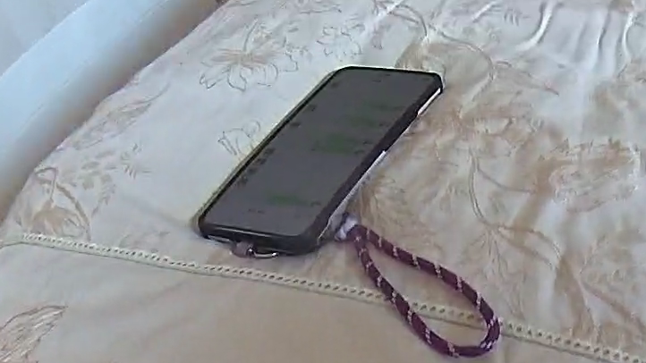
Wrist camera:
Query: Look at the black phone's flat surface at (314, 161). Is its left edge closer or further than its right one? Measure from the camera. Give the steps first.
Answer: Normal (right, down, forward): [-0.21, -0.74, -0.64]
Result: Further.
